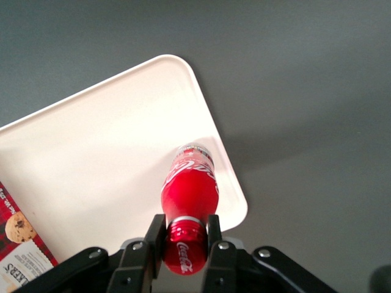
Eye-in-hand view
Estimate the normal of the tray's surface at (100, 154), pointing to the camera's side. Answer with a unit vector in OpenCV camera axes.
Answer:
(0.01, 0.25, -0.97)
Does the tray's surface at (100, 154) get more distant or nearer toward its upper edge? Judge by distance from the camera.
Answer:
nearer
